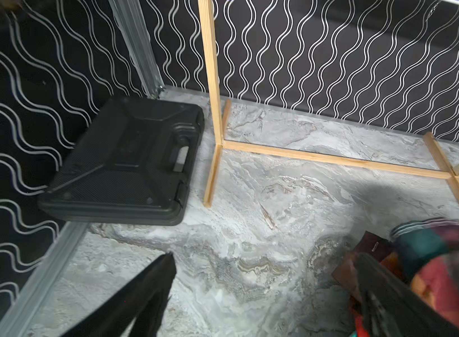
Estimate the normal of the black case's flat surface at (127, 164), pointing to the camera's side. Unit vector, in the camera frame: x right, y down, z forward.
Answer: [0.02, -0.50, -0.87]
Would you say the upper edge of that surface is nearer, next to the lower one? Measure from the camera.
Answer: no
